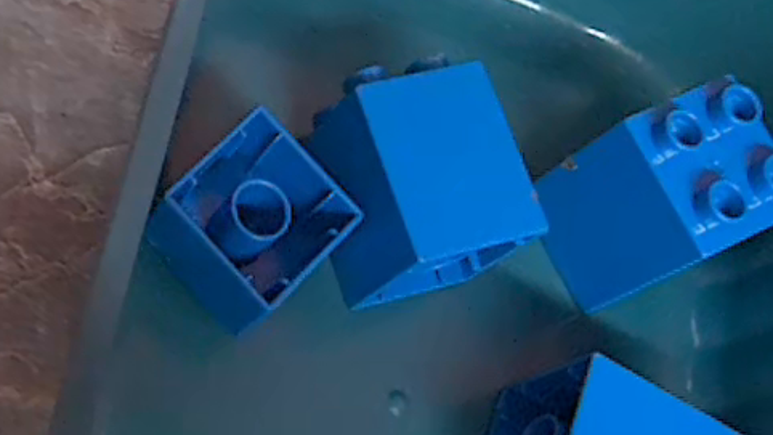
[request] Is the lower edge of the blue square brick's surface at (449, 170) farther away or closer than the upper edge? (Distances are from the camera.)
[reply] closer
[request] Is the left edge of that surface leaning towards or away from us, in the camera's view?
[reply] towards
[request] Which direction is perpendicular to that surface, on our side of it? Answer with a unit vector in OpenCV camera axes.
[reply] (0.44, -0.37, -0.82)
